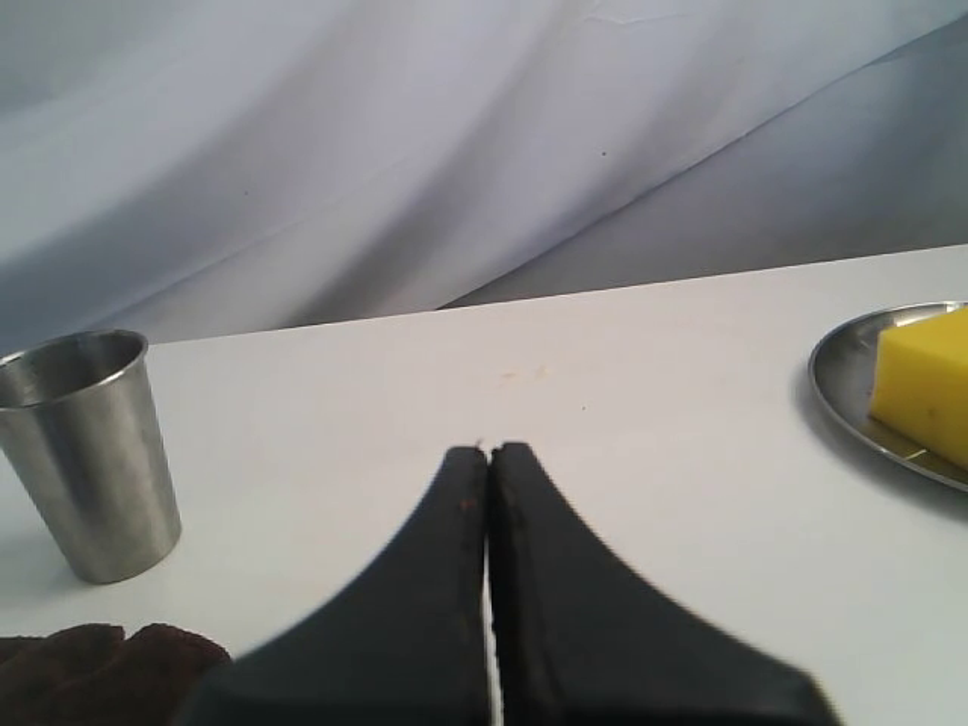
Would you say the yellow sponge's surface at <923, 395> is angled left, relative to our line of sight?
yes

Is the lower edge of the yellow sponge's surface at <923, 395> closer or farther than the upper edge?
farther

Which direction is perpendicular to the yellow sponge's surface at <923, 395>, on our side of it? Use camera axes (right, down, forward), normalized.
(-0.93, 0.26, -0.26)

